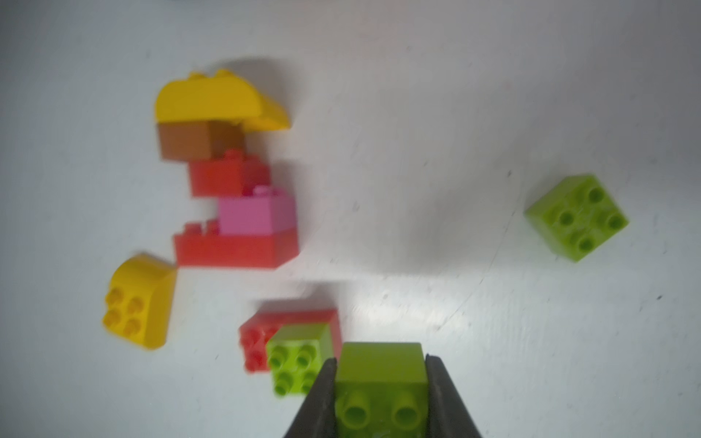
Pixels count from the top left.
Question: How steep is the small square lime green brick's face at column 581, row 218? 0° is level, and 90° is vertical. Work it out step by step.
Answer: Normal (right, down, forward): (-0.08, -0.04, -1.00)
Up: (-0.17, 0.14, -0.98)
Result: 11 degrees

